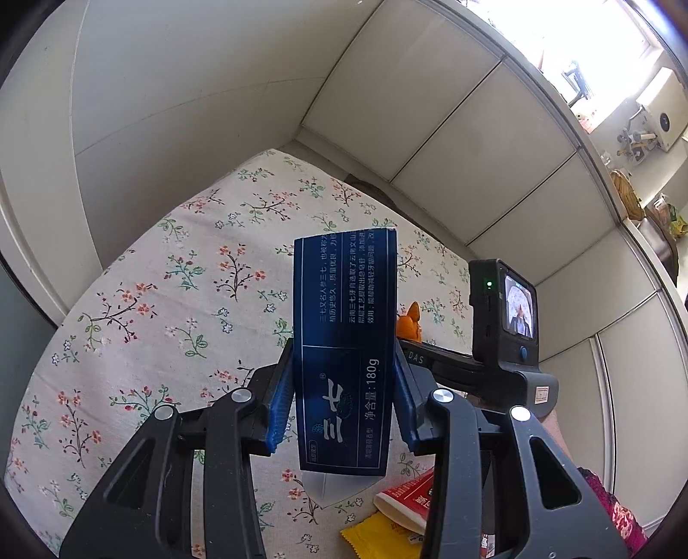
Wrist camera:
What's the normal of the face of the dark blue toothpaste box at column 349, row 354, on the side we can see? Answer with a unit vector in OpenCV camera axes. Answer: (-0.16, -0.06, -0.99)
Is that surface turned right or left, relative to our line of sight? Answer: left
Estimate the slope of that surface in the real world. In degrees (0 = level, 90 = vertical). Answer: 49°
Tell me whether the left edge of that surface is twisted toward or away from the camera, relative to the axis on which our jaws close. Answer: away from the camera
